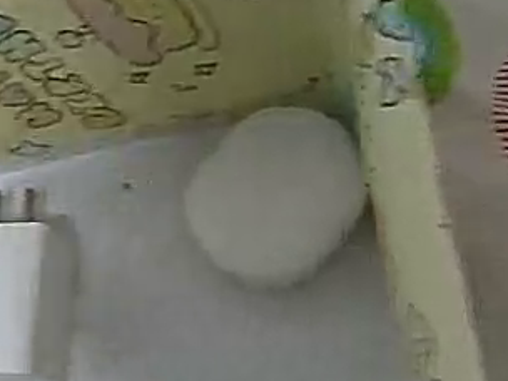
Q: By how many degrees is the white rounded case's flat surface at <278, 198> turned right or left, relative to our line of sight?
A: Left by 10°
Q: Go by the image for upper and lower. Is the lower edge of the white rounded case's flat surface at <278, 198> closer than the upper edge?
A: Yes
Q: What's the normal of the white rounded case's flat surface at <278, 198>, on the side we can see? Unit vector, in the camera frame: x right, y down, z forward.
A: x=-0.19, y=-0.33, z=-0.92
